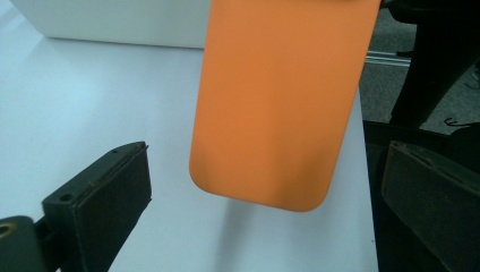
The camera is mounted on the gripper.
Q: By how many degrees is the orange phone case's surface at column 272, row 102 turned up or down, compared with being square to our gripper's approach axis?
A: Up by 5°
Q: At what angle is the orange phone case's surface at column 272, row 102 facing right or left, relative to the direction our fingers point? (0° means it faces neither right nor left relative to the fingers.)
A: Left by 7°
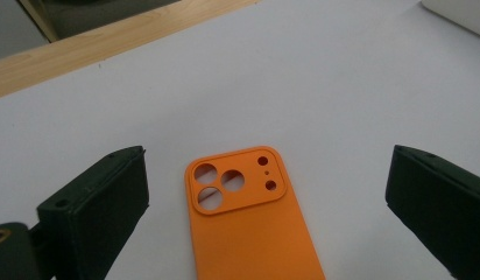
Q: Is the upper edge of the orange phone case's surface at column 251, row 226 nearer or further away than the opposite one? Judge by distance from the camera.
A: Further away
